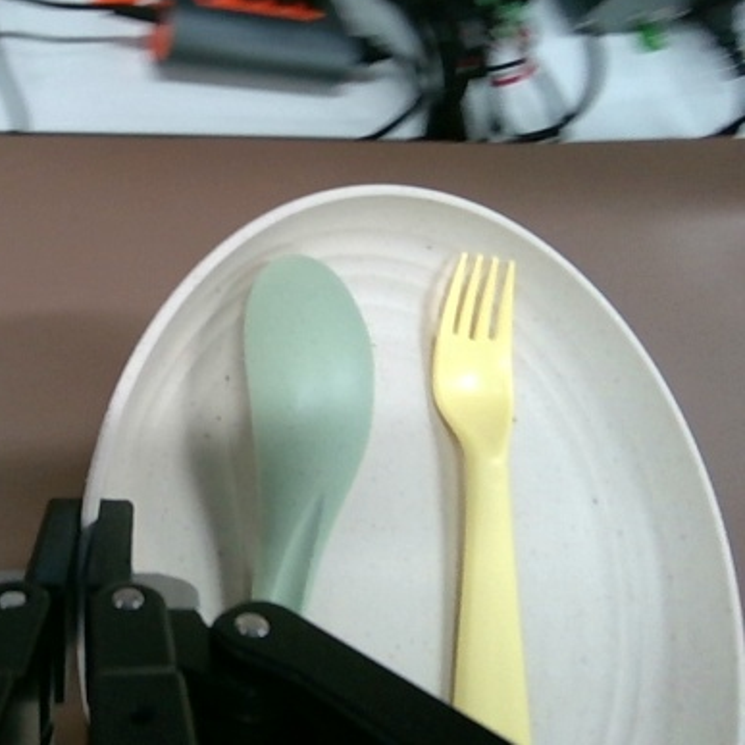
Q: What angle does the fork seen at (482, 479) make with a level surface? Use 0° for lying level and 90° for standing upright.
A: 6°
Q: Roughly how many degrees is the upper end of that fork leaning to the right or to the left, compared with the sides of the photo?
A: Left by 3°
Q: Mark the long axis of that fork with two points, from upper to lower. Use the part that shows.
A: (468, 252) and (498, 740)
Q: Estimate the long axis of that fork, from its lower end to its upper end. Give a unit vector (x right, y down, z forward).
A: x=-0.01, y=-0.99, z=0.13
